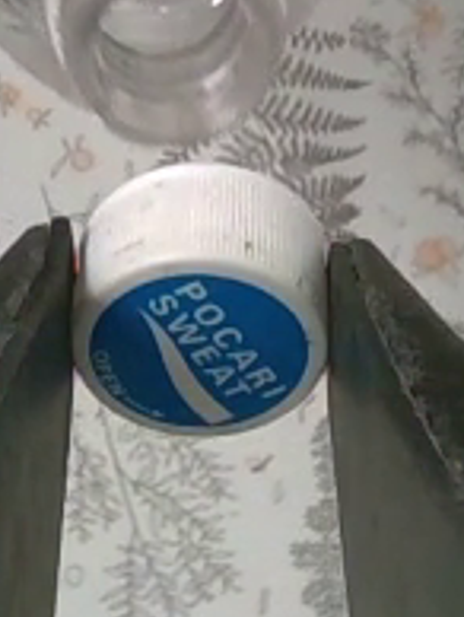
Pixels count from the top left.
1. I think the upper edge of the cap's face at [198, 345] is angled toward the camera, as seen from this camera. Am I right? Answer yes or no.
yes
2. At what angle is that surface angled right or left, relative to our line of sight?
0 degrees
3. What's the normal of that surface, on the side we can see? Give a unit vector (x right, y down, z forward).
[0.03, 0.65, -0.76]
